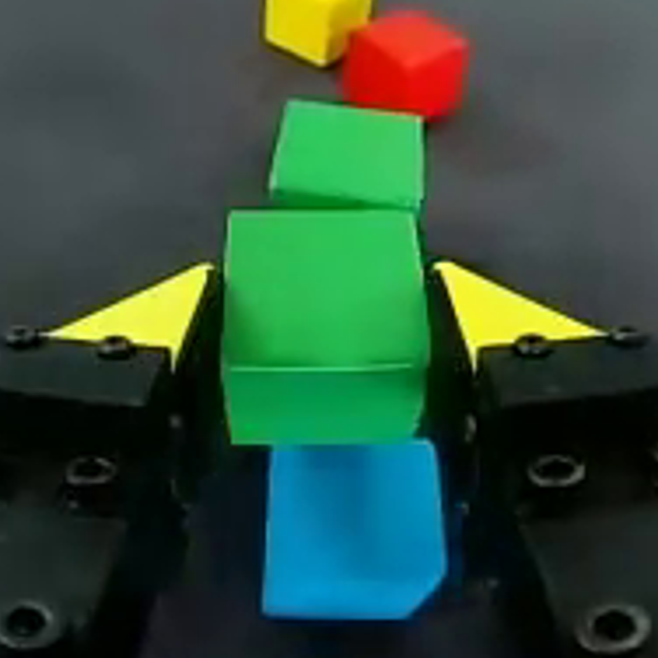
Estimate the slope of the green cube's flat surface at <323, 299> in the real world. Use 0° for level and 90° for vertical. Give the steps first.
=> Normal (right, down, forward): (0.00, -0.61, -0.79)
Up: (0.08, -0.60, -0.79)
Result: 5 deg
